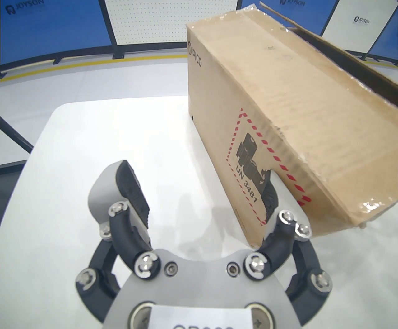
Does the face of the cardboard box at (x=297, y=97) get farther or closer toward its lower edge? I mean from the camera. Closer
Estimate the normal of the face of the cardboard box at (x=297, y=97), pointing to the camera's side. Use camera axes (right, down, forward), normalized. (-0.10, -0.46, -0.88)
